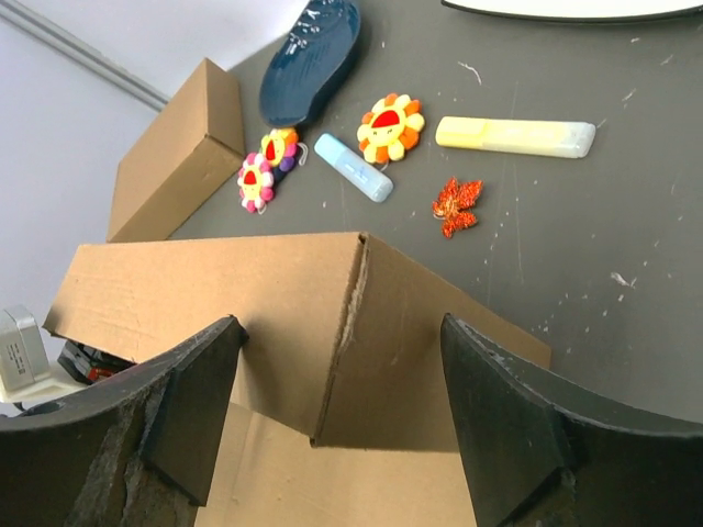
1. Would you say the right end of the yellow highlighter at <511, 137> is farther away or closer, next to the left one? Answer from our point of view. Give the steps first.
Ends: right <592, 143>; left <436, 132>
Axis, left to right (right, down, forward): x=0.68, y=0.26, z=-0.68
Result: closer
